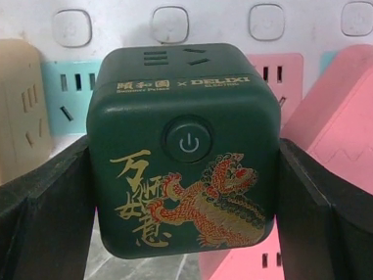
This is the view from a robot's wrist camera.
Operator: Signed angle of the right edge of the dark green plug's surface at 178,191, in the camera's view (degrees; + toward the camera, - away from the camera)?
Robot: -3
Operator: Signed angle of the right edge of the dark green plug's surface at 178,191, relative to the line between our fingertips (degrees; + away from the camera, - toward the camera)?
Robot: 7
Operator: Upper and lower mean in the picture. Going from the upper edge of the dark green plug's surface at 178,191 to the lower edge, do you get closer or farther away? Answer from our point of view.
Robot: Farther away.
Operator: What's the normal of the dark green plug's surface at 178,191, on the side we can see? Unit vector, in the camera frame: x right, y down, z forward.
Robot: x=0.07, y=0.39, z=-0.92
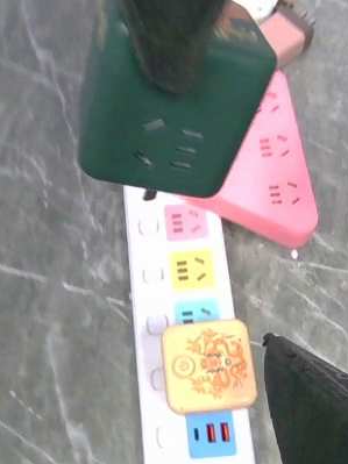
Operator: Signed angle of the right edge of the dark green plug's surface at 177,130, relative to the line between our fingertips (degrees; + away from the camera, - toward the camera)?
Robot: 4
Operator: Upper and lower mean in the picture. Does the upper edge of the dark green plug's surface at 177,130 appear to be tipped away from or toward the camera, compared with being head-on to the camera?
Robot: Toward.
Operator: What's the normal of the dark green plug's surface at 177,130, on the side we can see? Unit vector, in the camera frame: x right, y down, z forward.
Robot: x=0.12, y=0.69, z=-0.72
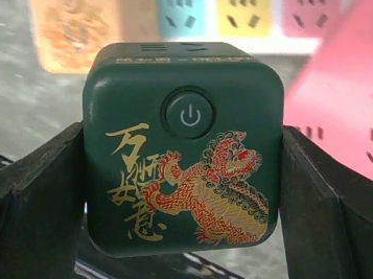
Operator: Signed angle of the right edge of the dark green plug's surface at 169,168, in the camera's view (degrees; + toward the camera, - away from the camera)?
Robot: -2
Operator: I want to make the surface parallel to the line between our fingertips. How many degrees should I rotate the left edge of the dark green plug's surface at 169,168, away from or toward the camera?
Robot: Turn it away from the camera by 6 degrees.
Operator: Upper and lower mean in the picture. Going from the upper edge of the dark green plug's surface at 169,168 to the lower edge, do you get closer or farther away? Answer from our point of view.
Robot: Farther away.
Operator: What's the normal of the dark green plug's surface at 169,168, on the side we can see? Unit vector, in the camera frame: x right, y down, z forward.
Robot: x=0.07, y=0.32, z=-0.94
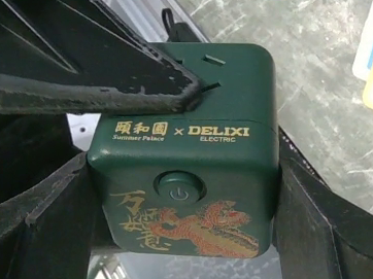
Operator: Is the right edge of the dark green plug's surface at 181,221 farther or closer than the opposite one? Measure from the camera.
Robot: Closer.
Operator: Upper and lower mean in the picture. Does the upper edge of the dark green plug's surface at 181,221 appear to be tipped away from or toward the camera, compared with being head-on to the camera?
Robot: Toward.
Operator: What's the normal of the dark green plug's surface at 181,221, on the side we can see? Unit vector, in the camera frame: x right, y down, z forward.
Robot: x=-0.11, y=0.70, z=-0.70
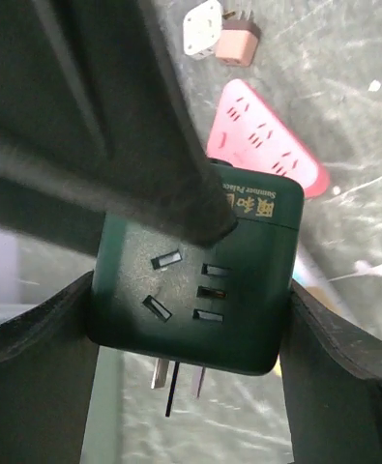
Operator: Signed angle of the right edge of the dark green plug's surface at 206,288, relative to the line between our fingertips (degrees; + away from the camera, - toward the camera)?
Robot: -3
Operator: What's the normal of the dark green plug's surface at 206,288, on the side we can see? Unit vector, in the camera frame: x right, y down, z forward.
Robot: x=-0.09, y=-0.08, z=-0.99
